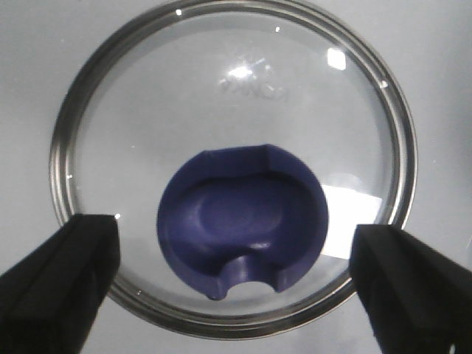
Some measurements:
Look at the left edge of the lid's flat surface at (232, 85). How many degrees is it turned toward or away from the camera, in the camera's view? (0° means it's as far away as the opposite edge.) toward by 2 degrees
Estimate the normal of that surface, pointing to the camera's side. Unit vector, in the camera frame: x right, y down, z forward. [0.04, 0.27, -0.96]
